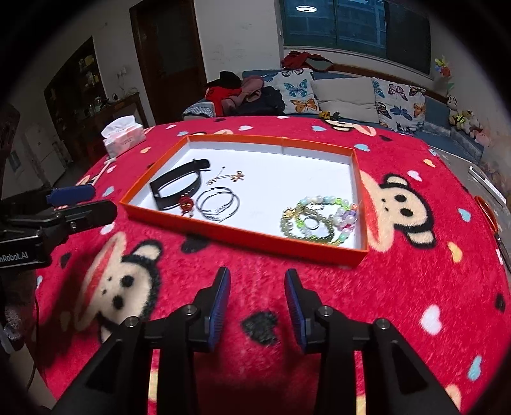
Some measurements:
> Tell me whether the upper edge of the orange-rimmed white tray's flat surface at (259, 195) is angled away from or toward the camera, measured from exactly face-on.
away
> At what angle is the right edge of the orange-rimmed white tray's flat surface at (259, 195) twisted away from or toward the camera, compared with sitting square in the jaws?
toward by 5 degrees
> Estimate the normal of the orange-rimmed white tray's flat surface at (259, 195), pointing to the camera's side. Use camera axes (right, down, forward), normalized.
(-0.08, -0.70, -0.71)
